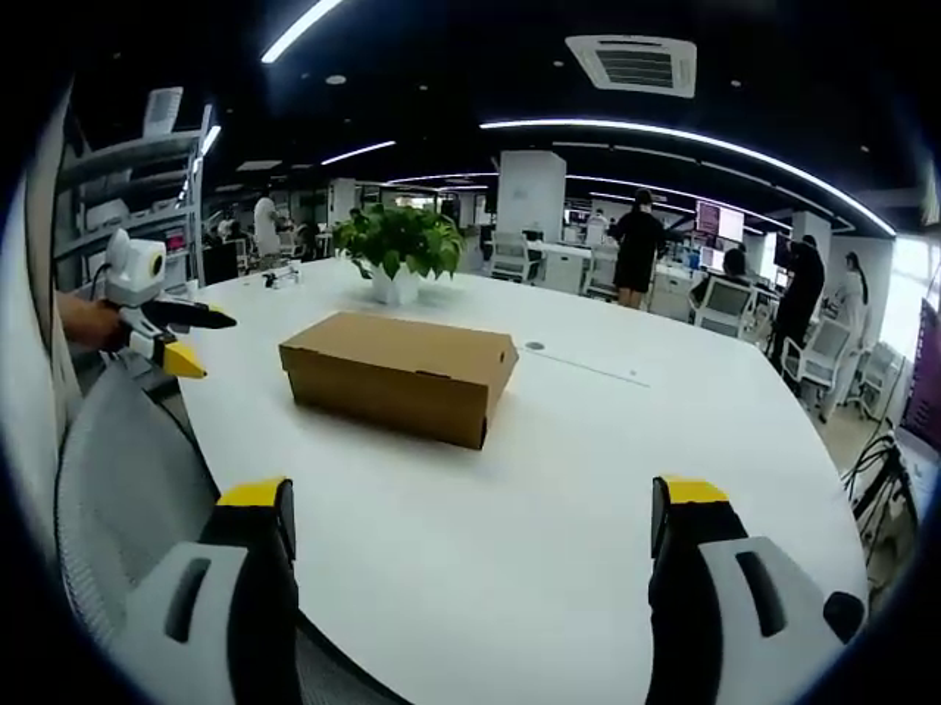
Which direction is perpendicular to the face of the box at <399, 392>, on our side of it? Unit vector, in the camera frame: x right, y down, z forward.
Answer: x=-0.26, y=0.43, z=-0.87
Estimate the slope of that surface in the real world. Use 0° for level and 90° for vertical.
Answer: 88°
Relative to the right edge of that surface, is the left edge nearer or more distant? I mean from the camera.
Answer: More distant
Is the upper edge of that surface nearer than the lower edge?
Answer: Yes
